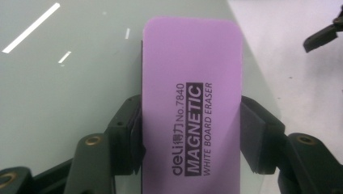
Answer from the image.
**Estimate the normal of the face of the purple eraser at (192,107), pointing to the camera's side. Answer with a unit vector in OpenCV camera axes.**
[0.09, -0.02, -1.00]

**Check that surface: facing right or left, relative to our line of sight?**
Right.

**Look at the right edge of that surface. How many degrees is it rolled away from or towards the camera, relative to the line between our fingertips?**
5 degrees away.

